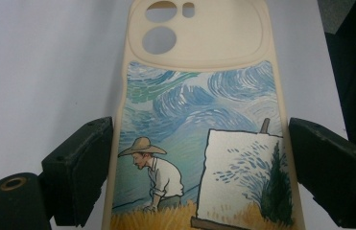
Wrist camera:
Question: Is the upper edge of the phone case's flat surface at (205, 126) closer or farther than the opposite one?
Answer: Farther

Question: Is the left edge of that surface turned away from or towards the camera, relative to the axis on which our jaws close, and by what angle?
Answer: 0°

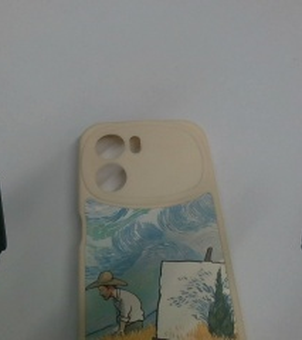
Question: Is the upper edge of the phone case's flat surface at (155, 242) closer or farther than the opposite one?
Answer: Farther

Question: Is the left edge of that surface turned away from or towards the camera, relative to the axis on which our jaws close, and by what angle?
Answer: Towards the camera by 3°

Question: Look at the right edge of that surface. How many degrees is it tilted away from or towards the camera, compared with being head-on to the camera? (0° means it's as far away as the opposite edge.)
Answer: Away from the camera by 8°

